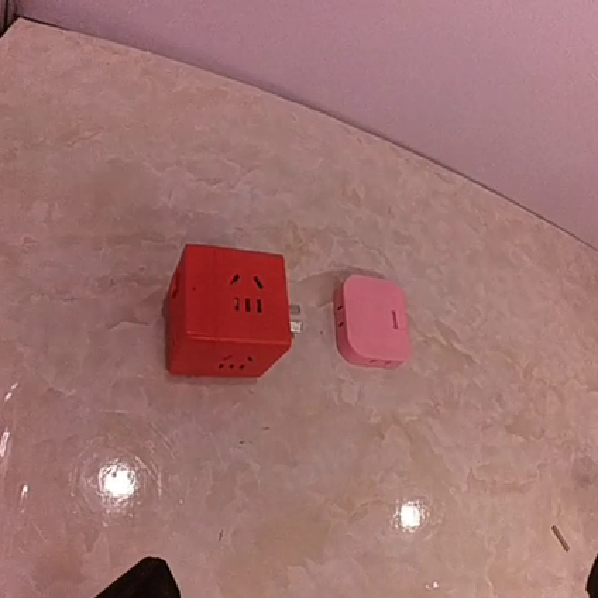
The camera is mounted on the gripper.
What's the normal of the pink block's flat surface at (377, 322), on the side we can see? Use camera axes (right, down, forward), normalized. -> x=0.39, y=-0.42, z=-0.82
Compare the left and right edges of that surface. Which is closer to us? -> Left.
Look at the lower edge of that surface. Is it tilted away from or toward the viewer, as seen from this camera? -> Toward.
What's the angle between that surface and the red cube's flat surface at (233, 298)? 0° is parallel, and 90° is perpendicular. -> 1 degree.
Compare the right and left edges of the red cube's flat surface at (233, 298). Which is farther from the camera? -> Right.
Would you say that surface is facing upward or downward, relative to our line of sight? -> Up.
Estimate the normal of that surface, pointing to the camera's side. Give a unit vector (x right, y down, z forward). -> x=0.39, y=-0.42, z=-0.82
